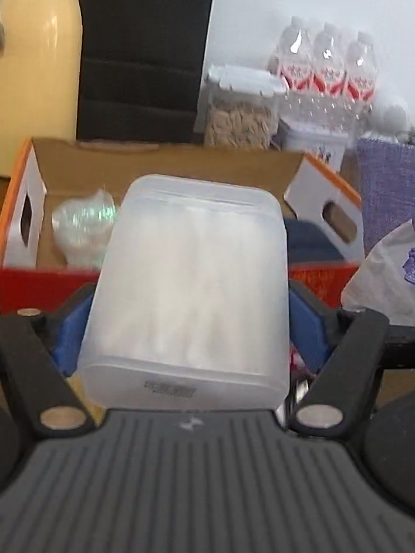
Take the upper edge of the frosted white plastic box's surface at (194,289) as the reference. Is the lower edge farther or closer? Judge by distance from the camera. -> closer
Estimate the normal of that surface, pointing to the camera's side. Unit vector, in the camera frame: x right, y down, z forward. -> (0.13, -0.57, -0.81)
